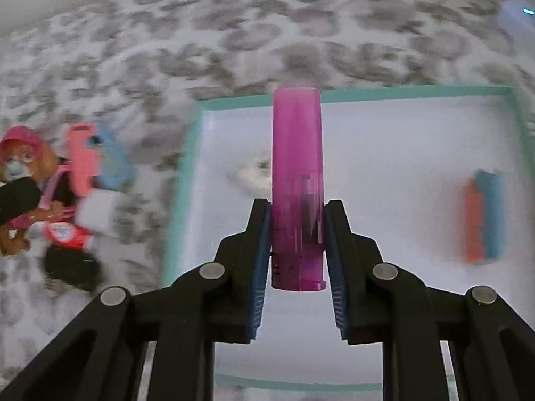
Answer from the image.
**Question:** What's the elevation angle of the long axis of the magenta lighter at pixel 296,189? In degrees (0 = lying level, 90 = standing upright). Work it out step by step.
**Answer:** Ends: upper 296,87; lower 296,291
Axis, lower to upper (right, down, forward): [0.02, -0.99, 0.16]
Up: [-0.24, -0.31, -0.92]
Result: 9 degrees

